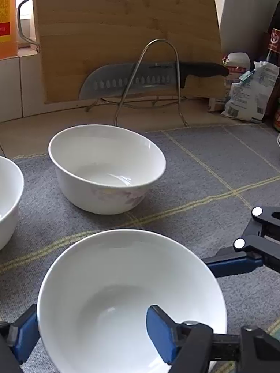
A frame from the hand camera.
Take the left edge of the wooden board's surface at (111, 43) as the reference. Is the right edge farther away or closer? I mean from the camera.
Farther away.

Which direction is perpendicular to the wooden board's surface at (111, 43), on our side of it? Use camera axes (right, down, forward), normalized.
x=0.57, y=0.23, z=-0.79

